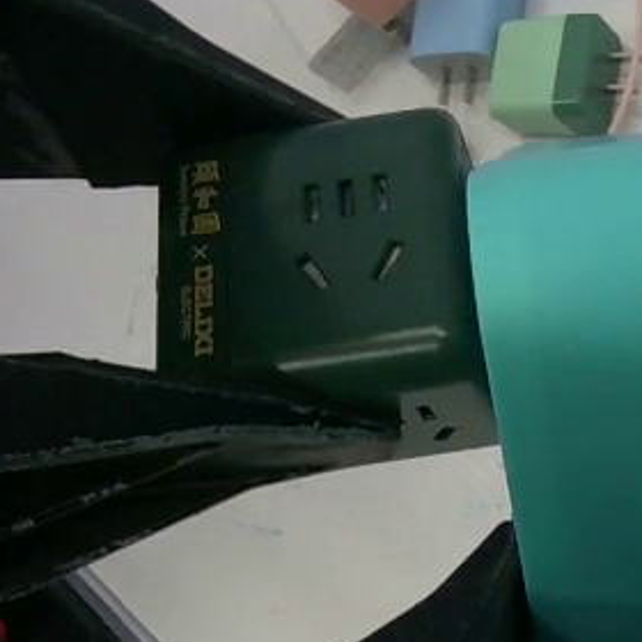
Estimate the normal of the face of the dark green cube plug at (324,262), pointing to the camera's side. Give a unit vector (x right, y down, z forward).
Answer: x=-0.33, y=-0.42, z=-0.84
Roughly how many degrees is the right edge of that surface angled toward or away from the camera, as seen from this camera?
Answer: 22 degrees toward.
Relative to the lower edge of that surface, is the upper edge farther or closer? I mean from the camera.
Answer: Farther.
